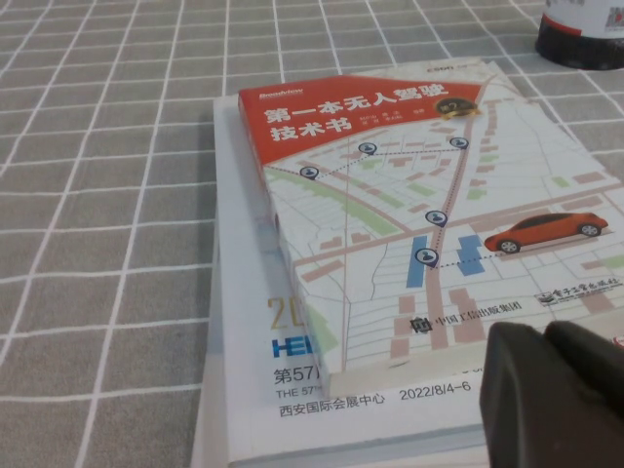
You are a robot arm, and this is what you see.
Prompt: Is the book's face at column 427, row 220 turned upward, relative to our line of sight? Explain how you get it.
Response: Normal (right, down, forward): x=-0.07, y=-0.75, z=-0.66
Result: Yes.

